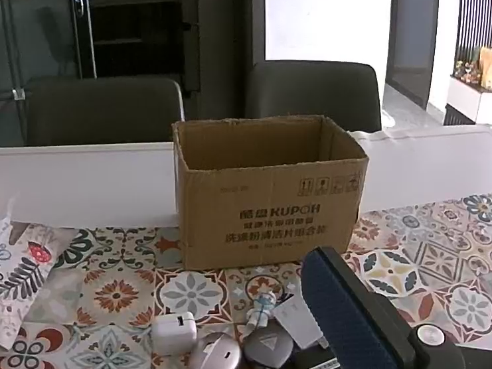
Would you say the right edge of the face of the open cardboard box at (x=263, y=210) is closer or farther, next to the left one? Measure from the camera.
farther

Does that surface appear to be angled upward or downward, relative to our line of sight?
downward

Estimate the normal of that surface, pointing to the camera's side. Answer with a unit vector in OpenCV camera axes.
x=0.22, y=0.52, z=-0.83

